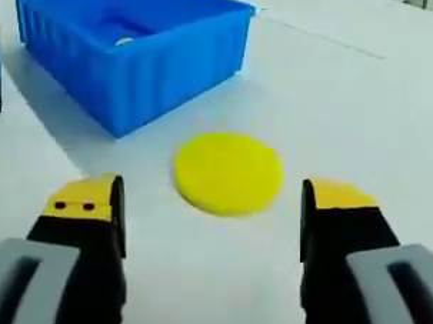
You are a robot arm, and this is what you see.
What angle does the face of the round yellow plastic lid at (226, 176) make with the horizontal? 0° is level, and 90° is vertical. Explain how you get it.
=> Normal (right, down, forward): x=0.11, y=-0.67, z=-0.74
Up: x=0.10, y=-0.70, z=-0.71
Result: 2°.
